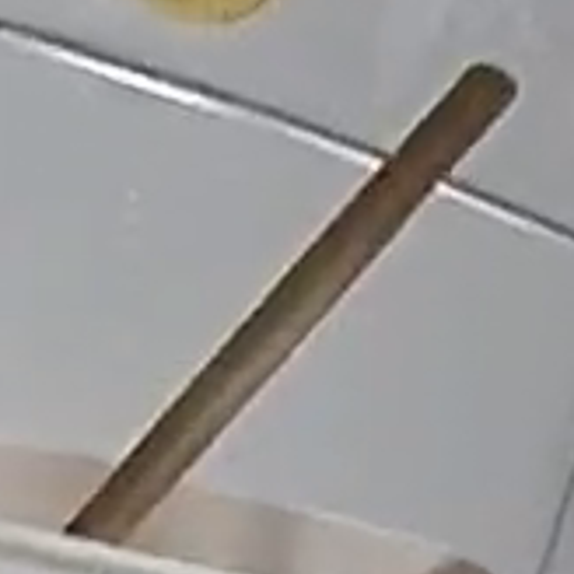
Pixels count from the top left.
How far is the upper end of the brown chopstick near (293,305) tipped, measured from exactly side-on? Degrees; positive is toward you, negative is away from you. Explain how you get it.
Ends: upper (503,70); lower (84,547)
Axis, lower to upper (right, down, forward): [0.64, -0.76, 0.08]
Result: -4

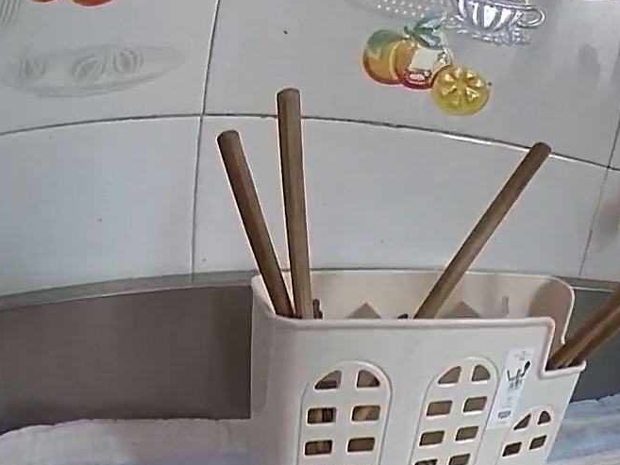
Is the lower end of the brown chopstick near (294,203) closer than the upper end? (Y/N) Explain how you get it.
Ends: lower (304,318); upper (288,88)
Axis, upper to lower (right, down, forward): [0.07, 0.90, 0.42]
Result: N

